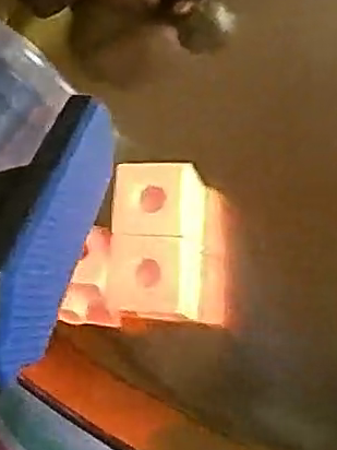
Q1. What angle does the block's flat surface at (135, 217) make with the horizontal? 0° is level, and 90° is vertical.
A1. 1°

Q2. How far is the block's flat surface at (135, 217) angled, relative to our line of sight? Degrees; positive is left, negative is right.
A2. 20

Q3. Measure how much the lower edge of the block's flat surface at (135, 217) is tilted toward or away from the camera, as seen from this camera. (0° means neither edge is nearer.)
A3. 15° toward

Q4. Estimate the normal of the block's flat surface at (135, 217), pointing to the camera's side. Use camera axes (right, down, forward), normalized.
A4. [-0.30, -0.23, -0.93]

